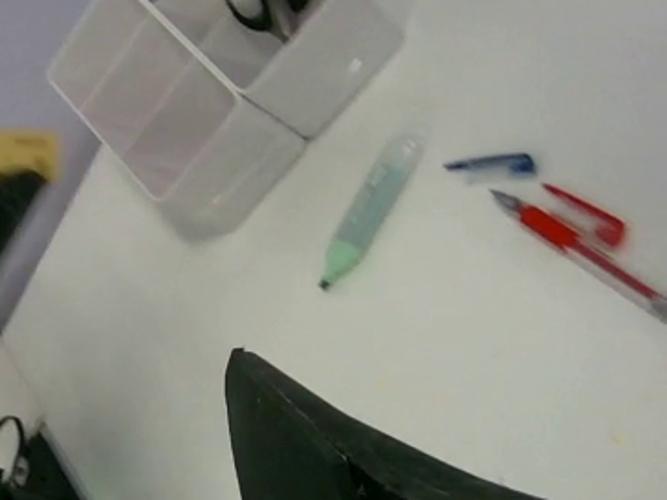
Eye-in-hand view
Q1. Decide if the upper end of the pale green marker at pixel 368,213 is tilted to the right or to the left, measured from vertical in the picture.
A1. Right.

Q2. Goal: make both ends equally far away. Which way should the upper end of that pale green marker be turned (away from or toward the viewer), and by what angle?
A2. Turn it 7 degrees toward the viewer.

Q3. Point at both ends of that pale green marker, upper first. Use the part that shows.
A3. 414,133 and 324,289

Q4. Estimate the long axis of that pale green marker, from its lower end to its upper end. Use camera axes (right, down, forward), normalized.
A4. (0.48, -0.88, 0.05)

